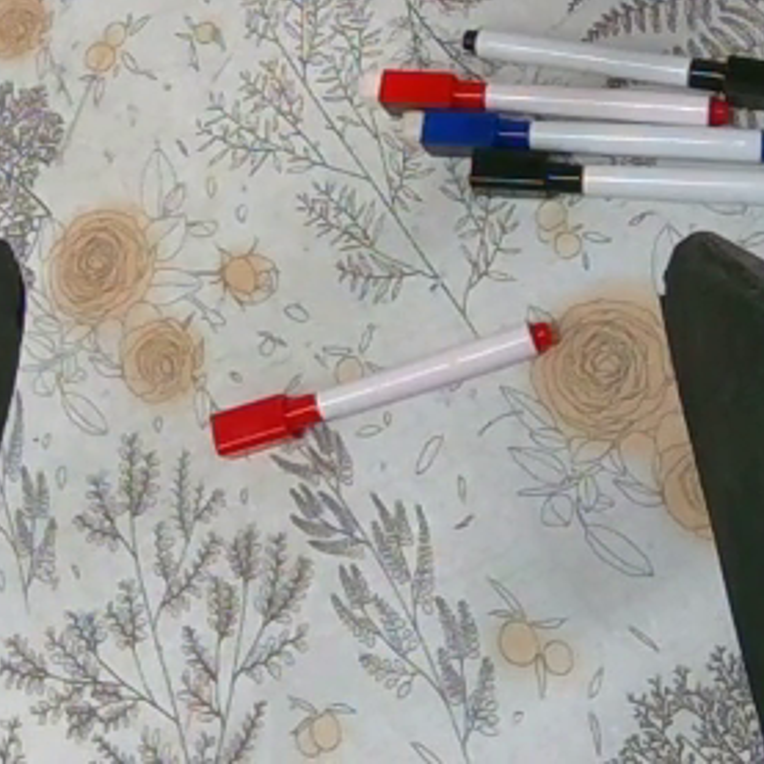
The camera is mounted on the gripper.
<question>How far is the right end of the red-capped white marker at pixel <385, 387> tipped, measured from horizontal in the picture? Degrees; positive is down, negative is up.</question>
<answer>-17</answer>
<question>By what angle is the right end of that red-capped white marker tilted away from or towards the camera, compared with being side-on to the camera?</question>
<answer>13° towards</answer>
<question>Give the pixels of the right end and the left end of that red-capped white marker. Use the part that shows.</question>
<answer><556, 334> and <213, 439></answer>
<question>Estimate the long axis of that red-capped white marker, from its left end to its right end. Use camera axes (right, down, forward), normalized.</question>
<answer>[0.93, -0.28, -0.22]</answer>
